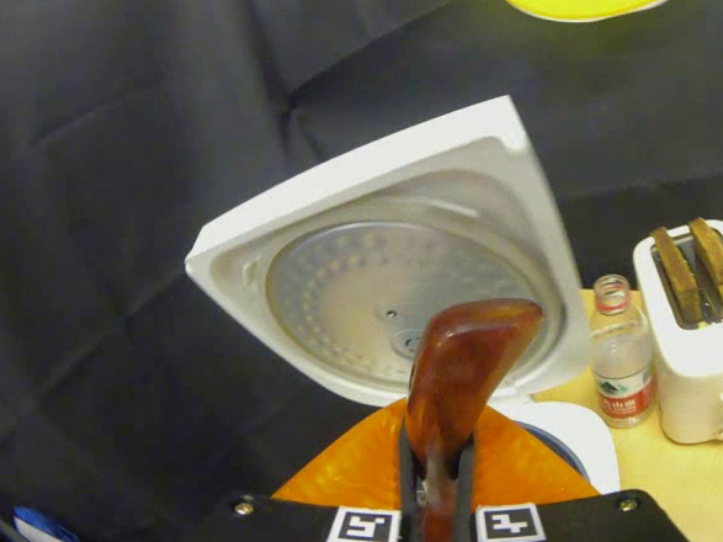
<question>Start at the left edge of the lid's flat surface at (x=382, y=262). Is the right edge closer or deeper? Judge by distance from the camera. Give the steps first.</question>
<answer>Normal (right, down, forward): [-0.19, 0.70, -0.69]
Result: Closer</answer>
